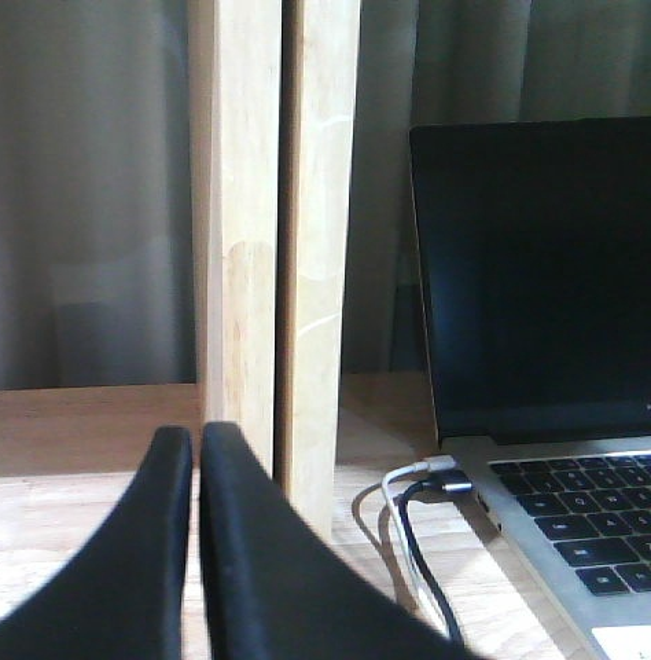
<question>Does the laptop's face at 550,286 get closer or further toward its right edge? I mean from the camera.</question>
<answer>Further.</answer>
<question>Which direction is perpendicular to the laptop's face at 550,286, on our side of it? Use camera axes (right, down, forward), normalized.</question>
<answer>x=0.22, y=-0.06, z=-0.97</answer>
